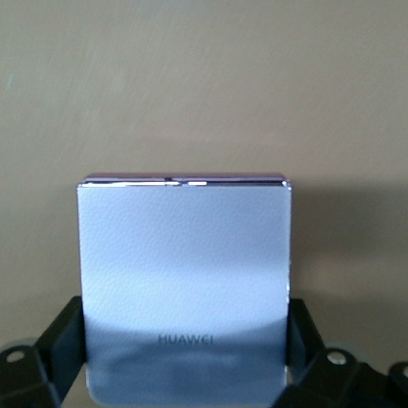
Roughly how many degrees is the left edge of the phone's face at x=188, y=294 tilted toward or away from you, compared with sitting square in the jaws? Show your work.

Normal (right, down, forward): x=-0.04, y=0.16, z=-0.99
Line between the fingertips: x=1.00, y=-0.01, z=-0.03
Result: 1° away

